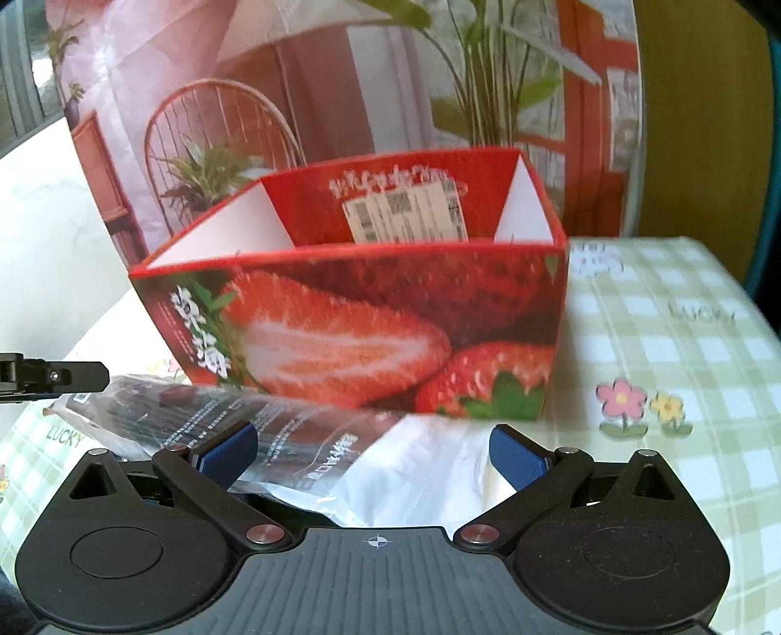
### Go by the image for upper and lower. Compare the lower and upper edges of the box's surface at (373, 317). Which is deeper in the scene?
The lower edge.

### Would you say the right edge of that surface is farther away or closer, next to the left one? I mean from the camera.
Closer.

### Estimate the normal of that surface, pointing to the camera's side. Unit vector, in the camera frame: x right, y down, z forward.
[-0.23, 0.61, -0.76]

